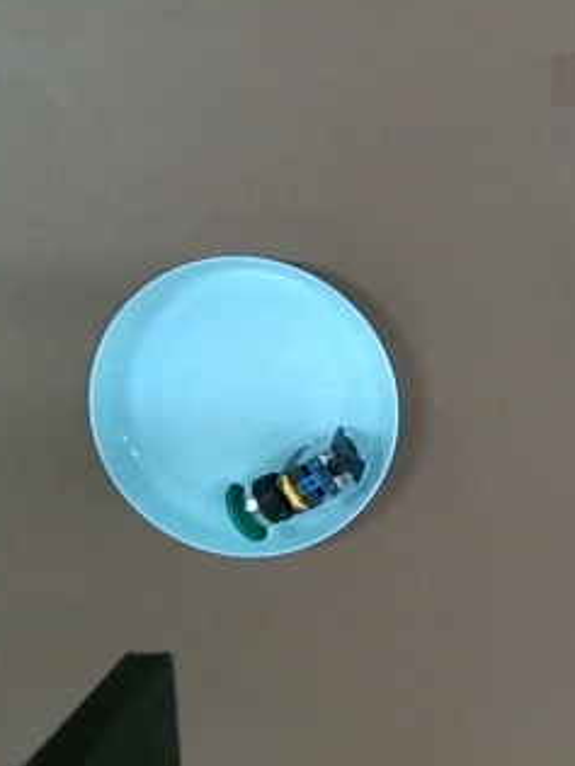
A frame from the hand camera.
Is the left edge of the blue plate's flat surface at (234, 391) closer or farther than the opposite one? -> farther
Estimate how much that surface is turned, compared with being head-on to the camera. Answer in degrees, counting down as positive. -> 14
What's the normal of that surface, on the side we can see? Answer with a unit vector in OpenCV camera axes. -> x=-0.22, y=0.22, z=-0.95
